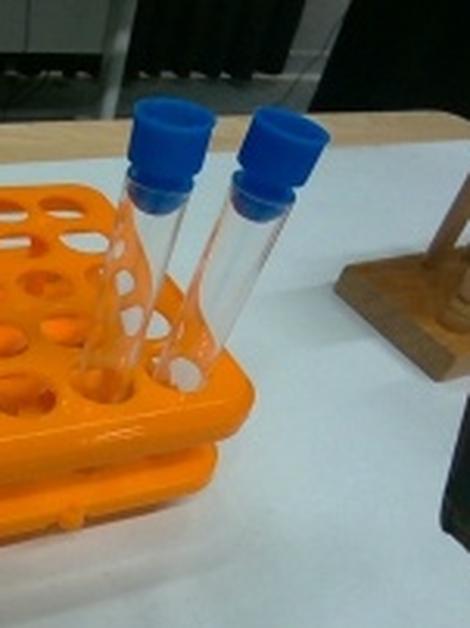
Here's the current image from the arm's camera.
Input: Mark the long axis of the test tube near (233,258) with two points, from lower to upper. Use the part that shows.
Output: (175,388) and (298,113)
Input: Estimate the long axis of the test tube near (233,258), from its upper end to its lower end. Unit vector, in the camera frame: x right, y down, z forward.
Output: (-0.34, 0.73, 0.59)
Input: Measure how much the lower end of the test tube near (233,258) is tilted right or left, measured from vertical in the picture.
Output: 24 degrees left
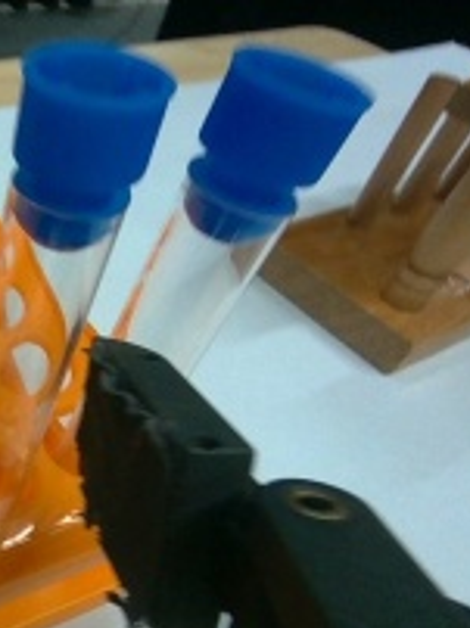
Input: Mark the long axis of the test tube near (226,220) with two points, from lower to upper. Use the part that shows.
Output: (151,356) and (314,60)
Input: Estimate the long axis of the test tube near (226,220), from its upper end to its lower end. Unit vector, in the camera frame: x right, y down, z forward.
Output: (-0.40, 0.67, 0.62)
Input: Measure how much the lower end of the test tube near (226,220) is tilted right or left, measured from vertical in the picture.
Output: 29 degrees left
